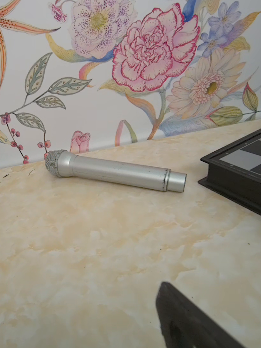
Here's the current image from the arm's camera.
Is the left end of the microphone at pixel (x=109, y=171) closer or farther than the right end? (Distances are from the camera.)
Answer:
farther
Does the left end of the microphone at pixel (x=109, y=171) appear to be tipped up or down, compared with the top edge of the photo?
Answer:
up
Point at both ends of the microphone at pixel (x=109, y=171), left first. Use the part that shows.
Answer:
(x=45, y=161) and (x=185, y=183)
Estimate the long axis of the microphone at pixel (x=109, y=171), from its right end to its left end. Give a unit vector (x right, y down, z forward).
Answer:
x=-0.97, y=-0.15, z=0.20
